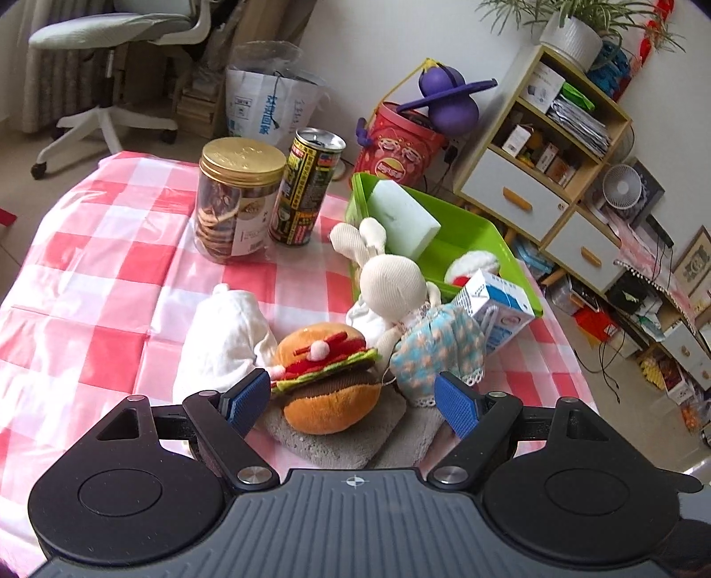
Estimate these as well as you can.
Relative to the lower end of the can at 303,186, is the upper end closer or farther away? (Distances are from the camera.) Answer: closer
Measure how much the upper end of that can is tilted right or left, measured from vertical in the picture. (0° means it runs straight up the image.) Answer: right by 17 degrees
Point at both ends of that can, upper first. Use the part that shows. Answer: 322,129 and 286,244
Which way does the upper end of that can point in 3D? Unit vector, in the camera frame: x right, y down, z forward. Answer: (0.34, -0.67, -0.65)
